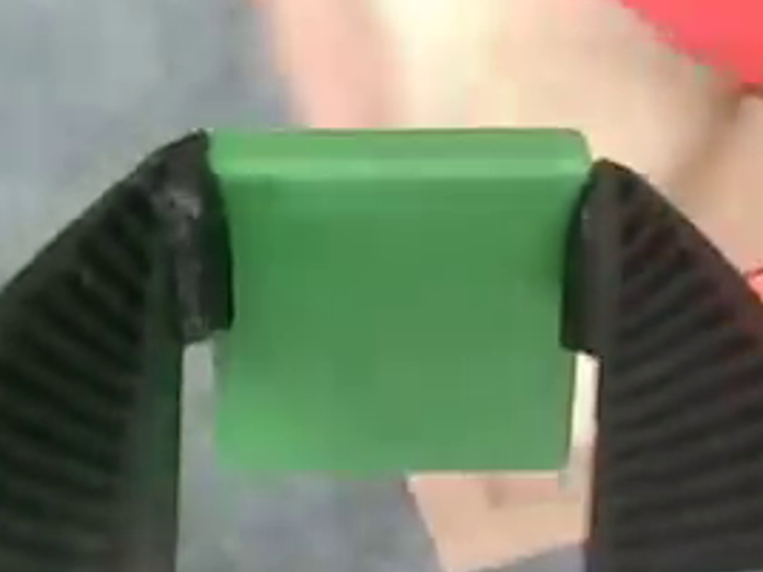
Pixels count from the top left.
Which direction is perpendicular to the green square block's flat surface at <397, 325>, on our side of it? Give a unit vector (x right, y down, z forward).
x=-0.04, y=0.57, z=-0.82

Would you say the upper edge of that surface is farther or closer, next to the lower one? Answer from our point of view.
closer

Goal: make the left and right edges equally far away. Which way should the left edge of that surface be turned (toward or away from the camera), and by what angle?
turn it 2° toward the camera

